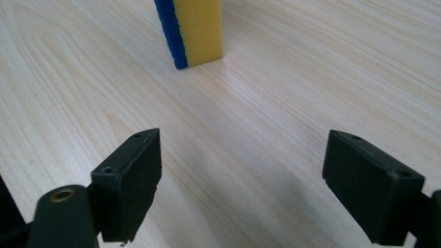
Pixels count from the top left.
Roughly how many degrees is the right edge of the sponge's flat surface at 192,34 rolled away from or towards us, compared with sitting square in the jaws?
19° away
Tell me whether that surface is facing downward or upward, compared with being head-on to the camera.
Down
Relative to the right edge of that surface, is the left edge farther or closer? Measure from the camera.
Closer
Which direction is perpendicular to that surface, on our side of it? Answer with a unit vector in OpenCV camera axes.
[0.32, 0.86, -0.41]
